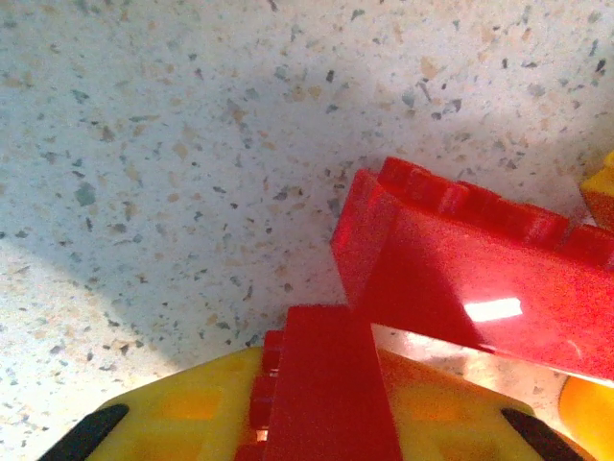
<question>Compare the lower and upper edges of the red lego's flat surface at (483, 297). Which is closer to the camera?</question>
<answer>Upper.</answer>
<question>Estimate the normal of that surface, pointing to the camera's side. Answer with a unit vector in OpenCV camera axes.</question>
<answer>[0.06, 0.27, -0.96]</answer>
